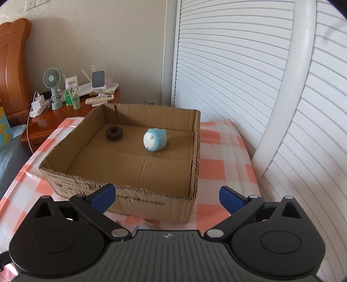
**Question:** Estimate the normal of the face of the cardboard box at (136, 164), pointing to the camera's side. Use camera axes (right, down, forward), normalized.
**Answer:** x=0.06, y=-0.81, z=-0.59

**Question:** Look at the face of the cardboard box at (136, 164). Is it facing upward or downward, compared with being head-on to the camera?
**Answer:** up

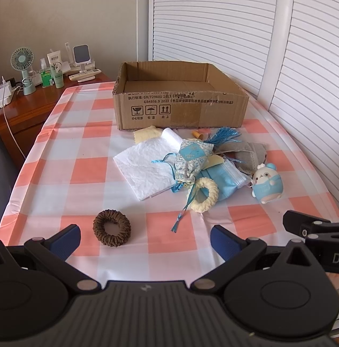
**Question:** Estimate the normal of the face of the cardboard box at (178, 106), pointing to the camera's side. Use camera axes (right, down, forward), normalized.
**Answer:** x=0.14, y=0.73, z=-0.67

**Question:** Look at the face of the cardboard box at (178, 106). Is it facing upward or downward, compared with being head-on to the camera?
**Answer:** down

